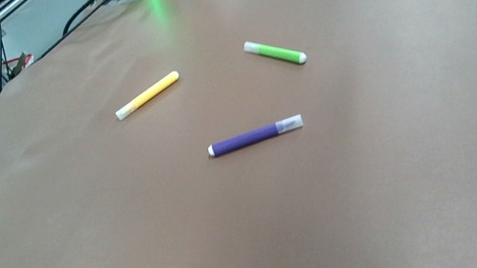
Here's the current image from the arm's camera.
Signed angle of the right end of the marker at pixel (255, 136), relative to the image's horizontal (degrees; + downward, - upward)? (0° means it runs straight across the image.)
-19
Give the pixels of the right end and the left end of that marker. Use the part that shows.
(302, 119) and (208, 152)
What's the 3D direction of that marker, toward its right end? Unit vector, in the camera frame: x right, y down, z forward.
(0.94, -0.33, -0.03)
